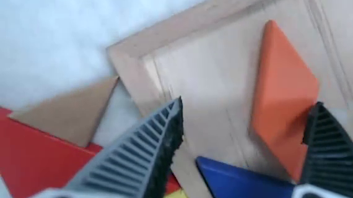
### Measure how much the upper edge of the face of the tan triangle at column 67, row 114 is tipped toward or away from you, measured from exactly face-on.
toward me by 21 degrees

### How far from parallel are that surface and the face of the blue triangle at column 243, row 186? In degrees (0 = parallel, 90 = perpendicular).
2 degrees

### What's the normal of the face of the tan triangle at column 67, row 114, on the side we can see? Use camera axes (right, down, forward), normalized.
(-0.01, 0.30, -0.95)

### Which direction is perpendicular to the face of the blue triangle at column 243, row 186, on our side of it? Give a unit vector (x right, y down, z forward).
(-0.05, 0.29, -0.96)

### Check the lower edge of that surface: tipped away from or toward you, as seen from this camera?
away from me

